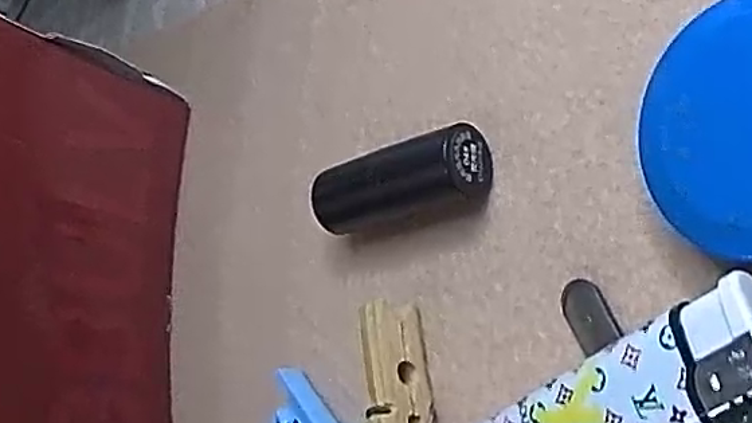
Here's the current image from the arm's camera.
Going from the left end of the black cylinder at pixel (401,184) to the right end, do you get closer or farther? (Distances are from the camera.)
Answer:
Closer
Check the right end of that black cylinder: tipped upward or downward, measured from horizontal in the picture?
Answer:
Upward
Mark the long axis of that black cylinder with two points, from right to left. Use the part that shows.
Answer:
(492,158) and (311,211)
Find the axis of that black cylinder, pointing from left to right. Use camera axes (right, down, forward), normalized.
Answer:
x=0.69, y=-0.19, z=-0.70
